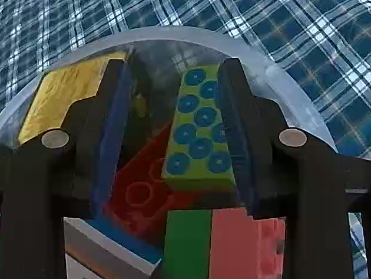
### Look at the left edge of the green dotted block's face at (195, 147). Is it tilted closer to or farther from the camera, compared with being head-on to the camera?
farther

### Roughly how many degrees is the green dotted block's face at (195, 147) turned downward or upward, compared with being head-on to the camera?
up by 23 deg

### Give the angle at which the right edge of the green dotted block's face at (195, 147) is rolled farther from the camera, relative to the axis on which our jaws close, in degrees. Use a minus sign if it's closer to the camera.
-18

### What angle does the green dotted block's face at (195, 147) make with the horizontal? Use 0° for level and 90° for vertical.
9 deg

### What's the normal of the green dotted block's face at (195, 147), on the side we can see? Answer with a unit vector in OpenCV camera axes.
[-0.28, -0.39, -0.87]

